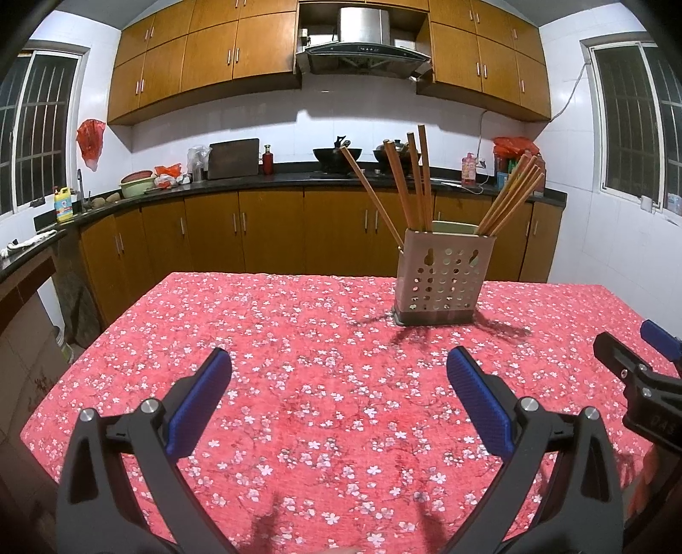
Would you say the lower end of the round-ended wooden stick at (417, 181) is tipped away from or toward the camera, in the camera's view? away
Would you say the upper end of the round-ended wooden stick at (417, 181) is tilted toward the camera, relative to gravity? yes
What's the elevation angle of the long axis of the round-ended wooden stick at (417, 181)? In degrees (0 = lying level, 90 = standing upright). 67°
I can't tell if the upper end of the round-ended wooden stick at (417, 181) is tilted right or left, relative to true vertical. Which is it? left
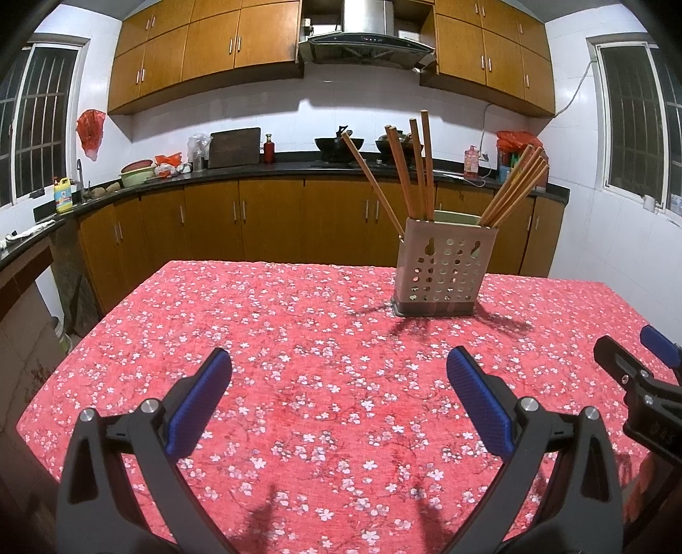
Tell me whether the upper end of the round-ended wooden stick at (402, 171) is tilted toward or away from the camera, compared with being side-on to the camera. toward
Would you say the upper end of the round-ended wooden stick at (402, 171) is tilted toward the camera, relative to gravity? yes
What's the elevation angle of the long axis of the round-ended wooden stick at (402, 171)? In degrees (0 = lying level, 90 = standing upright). 59°
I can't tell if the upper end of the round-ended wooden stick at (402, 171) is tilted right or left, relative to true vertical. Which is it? left
